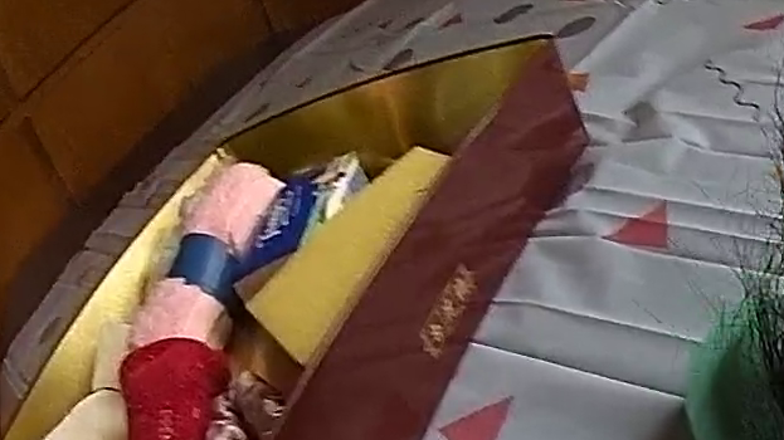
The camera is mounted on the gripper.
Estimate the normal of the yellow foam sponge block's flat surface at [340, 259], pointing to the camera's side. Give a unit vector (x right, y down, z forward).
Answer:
[-0.50, -0.74, -0.45]
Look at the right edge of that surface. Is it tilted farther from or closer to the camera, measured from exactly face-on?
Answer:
Closer.
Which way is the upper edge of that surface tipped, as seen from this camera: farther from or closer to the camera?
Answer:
Farther.
